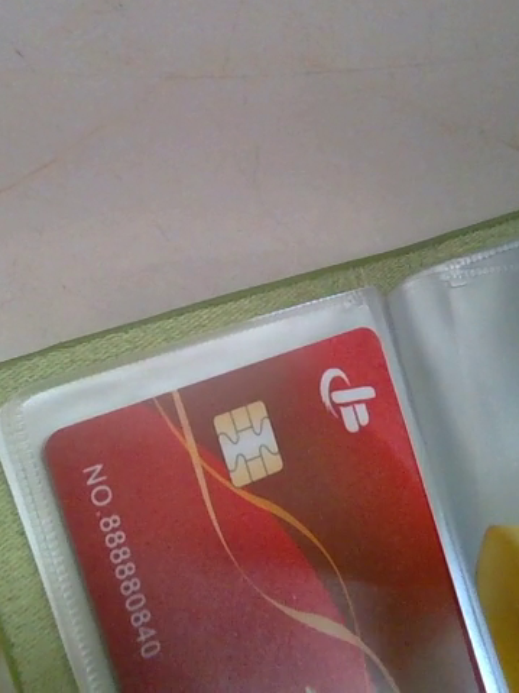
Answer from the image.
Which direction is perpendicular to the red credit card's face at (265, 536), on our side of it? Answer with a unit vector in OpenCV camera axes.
x=0.39, y=-0.11, z=-0.92
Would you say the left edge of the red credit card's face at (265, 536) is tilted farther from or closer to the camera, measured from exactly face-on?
closer to the camera
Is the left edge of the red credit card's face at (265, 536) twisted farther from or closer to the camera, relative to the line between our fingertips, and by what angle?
21 degrees closer to the camera
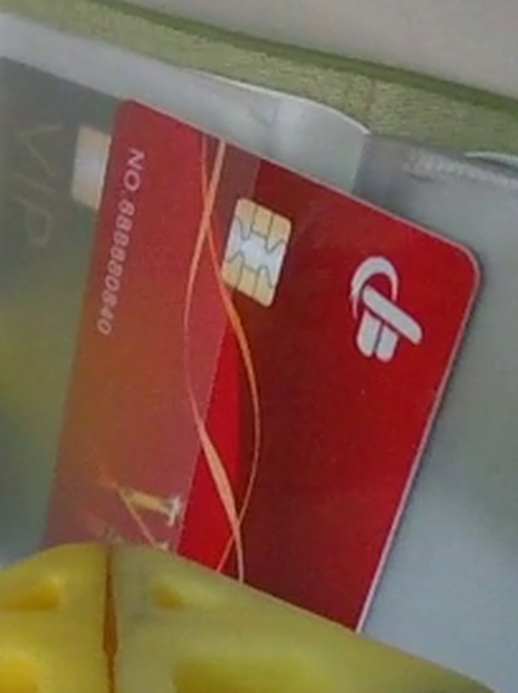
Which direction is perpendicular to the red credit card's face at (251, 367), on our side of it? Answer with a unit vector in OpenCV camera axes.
x=-0.59, y=0.22, z=-0.77
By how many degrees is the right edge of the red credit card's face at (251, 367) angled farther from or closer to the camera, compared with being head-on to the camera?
38 degrees closer to the camera
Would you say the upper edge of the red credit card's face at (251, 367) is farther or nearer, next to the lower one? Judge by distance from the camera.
nearer
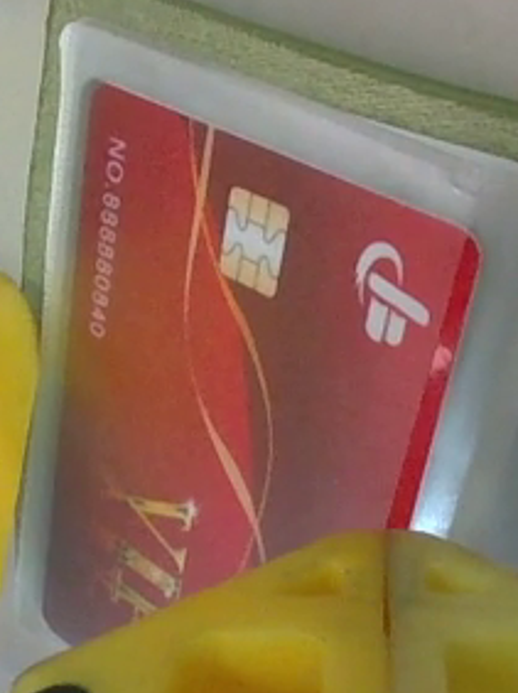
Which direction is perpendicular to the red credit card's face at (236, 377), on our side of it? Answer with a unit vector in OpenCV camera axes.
x=-0.65, y=0.26, z=-0.72
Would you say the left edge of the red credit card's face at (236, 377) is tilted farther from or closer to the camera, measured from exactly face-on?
farther from the camera
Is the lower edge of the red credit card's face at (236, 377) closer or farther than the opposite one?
farther
